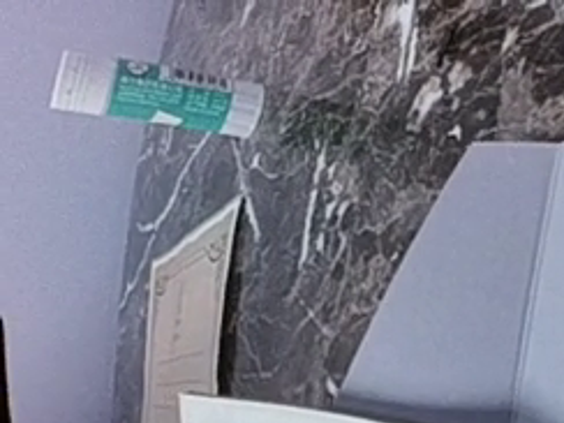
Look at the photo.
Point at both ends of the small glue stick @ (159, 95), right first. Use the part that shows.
(261, 115) and (56, 80)

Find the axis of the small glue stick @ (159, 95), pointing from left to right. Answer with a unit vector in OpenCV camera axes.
[0.93, 0.18, 0.33]

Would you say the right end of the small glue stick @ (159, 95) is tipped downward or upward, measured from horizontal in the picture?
down

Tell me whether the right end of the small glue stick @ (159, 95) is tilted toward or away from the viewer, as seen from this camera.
away

